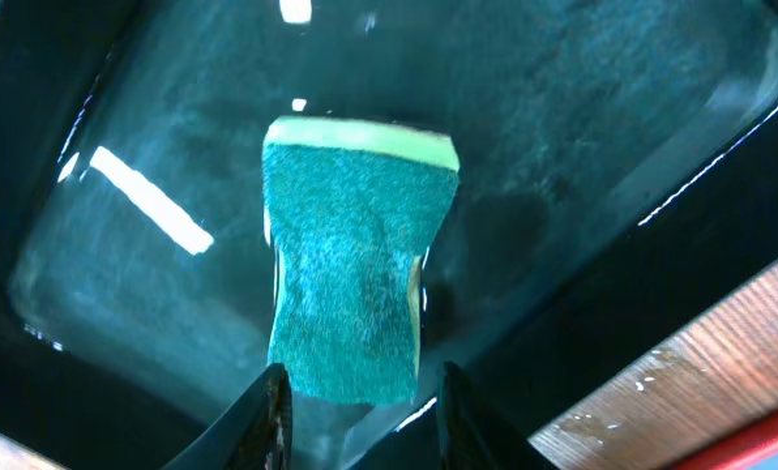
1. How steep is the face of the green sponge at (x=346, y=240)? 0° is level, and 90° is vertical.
0°
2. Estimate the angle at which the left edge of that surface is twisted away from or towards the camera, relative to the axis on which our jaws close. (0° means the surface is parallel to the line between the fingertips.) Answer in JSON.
{"direction": "away", "degrees": 3}
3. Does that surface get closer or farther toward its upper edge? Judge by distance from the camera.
closer
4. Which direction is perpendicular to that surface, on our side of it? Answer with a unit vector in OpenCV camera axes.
(0.00, 0.39, -0.92)
